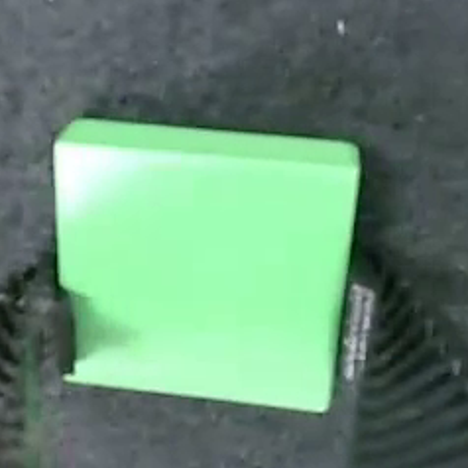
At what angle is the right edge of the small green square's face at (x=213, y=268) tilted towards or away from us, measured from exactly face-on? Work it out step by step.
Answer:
Normal (right, down, forward): x=-0.11, y=0.47, z=-0.87
Result: towards us by 9 degrees
